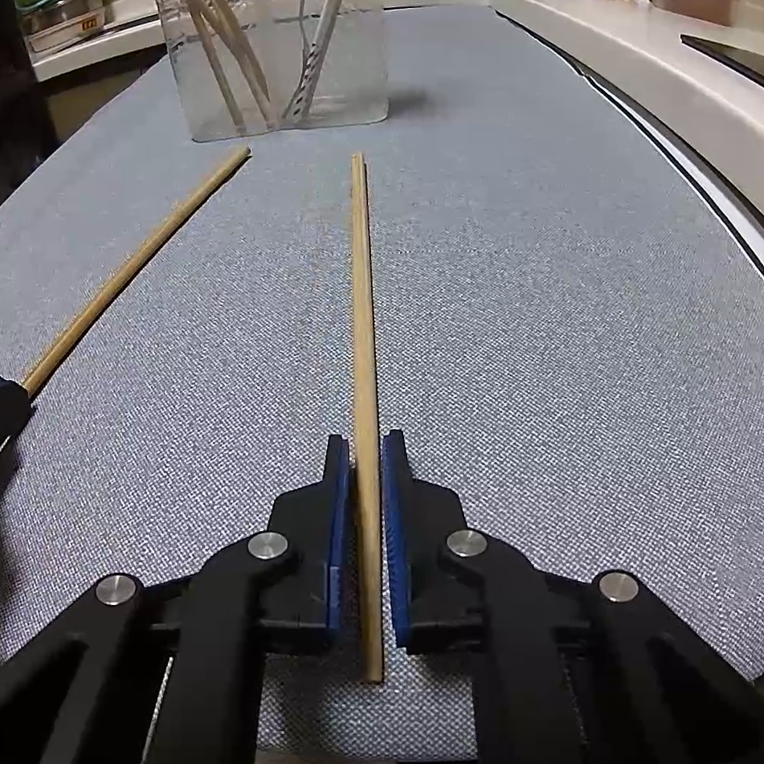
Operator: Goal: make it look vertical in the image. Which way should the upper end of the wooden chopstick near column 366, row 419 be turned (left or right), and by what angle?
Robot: Turn it 2° right
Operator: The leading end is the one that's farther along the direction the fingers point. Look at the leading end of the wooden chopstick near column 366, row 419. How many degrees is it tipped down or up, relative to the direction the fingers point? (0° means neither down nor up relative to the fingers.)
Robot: 29° up
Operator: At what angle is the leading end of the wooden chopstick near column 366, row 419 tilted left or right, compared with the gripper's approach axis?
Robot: 1° left
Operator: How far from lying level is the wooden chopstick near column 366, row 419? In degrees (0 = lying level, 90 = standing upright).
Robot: 1°
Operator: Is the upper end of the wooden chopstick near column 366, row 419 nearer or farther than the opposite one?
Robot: Farther
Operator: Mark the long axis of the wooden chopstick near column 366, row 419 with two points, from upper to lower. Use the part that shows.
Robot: column 358, row 153 and column 373, row 682
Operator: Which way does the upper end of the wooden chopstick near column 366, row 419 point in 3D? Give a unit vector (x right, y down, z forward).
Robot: (-0.04, -0.76, 0.65)
